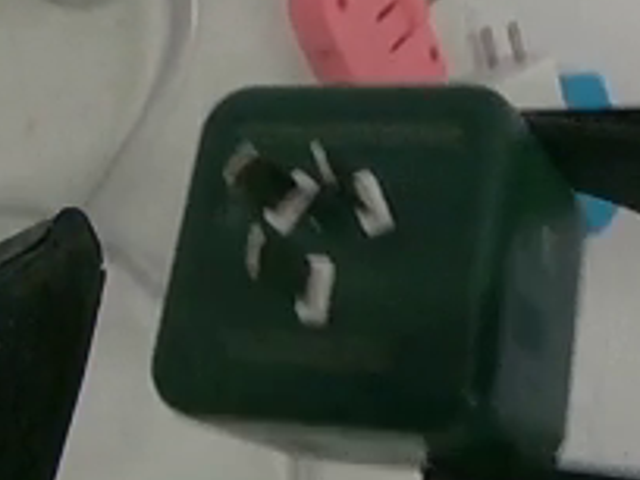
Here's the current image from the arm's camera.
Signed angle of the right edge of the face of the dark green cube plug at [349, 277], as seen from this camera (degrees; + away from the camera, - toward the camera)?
-20
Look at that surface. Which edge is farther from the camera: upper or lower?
upper
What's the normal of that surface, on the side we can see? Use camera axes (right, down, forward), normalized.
[-0.36, -0.27, -0.90]
